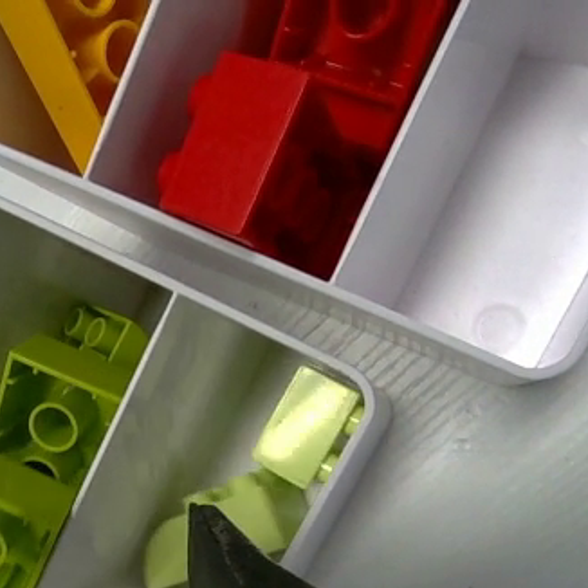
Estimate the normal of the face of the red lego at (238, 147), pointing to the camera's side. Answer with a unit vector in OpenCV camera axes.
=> [-0.22, -0.13, -0.97]
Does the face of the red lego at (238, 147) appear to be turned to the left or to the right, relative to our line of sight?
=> to the left
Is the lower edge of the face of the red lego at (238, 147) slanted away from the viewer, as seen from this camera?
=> no
